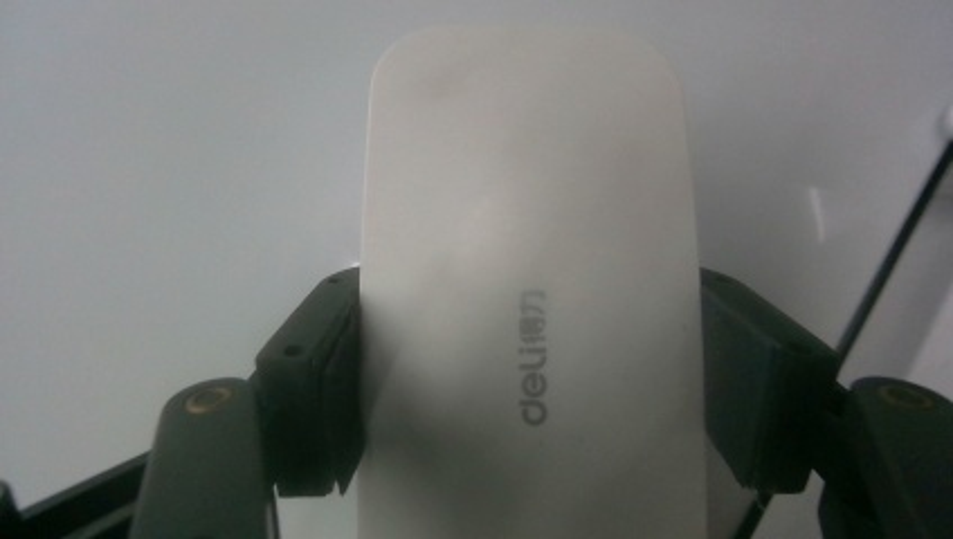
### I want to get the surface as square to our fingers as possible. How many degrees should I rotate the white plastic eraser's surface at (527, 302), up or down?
Turn it 26° down

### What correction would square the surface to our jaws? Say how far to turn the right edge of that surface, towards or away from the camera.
0°

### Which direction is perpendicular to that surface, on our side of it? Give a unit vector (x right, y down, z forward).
(0.00, -0.15, -0.99)

